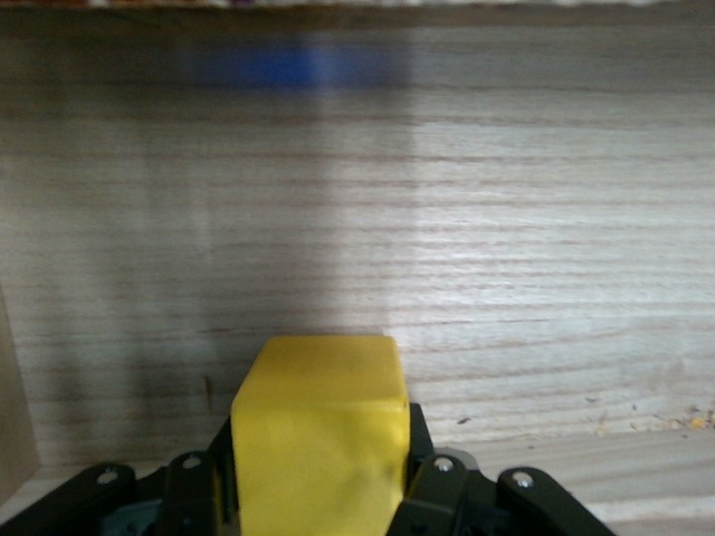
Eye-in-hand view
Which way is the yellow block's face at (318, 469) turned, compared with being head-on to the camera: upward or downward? Down
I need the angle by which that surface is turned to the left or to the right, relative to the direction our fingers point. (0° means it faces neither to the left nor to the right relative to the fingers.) 0 deg
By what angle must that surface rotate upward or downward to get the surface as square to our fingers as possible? Turn it up by 4 deg
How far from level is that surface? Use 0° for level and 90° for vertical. 3 deg
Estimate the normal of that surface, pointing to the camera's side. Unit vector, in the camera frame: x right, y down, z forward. [0.01, 0.18, -0.98]
